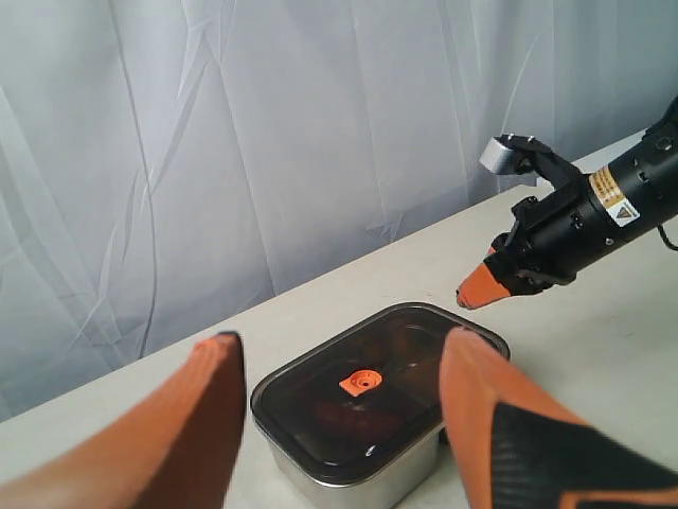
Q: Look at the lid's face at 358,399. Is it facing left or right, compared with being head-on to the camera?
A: Left
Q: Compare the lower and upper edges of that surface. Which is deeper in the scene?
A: Upper
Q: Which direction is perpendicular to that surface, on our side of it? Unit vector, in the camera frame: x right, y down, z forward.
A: x=-0.16, y=-0.91, z=-0.39
